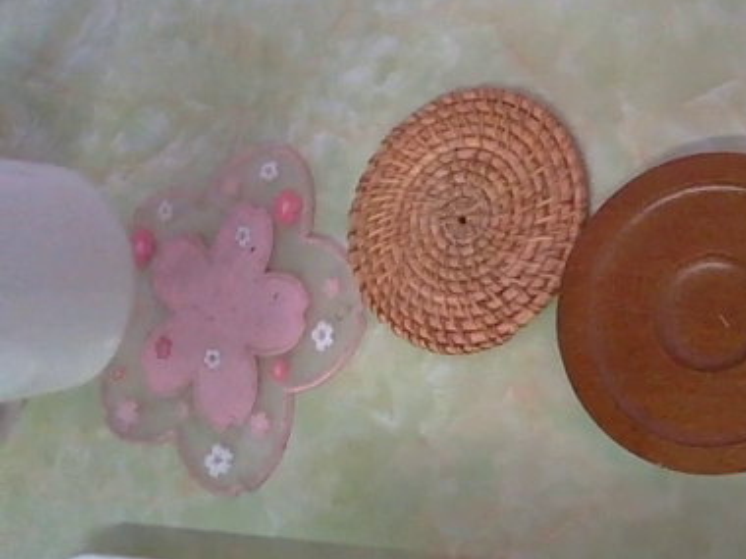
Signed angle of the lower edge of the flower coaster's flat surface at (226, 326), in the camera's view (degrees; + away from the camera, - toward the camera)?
-11
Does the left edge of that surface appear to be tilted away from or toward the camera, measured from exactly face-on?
away
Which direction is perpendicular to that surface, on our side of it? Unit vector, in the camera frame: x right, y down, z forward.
(-0.63, -0.18, -0.76)
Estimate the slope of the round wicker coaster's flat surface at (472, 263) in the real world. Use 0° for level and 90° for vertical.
0°
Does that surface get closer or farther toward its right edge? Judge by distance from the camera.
closer
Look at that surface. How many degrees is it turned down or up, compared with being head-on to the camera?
up by 14°
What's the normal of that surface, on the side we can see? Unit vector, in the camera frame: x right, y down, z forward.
(-0.62, -0.18, -0.76)
